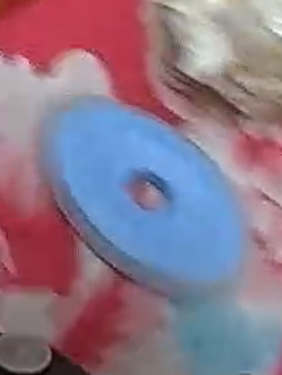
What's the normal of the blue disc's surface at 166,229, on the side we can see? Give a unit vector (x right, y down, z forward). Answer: (0.27, -0.31, -0.91)
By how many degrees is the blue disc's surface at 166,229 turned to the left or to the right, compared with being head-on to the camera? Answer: To the right by 18°.
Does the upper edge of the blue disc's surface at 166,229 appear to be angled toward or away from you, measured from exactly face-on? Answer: Away from me.
